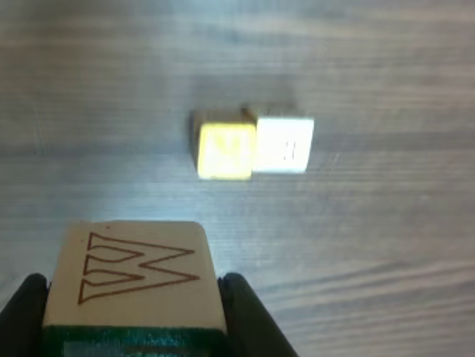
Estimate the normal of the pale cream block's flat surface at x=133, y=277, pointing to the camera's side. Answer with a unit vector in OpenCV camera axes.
[0.10, -0.90, -0.42]
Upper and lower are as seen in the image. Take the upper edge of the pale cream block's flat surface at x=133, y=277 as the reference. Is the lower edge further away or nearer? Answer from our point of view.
nearer
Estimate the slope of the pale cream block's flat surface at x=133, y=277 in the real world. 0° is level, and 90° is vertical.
89°
